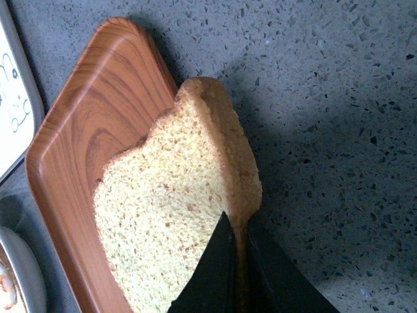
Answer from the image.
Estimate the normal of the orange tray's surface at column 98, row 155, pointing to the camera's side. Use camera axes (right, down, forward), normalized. (-0.58, 0.18, -0.79)
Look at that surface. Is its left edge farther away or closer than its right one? Farther away.
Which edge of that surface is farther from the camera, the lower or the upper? The lower edge.
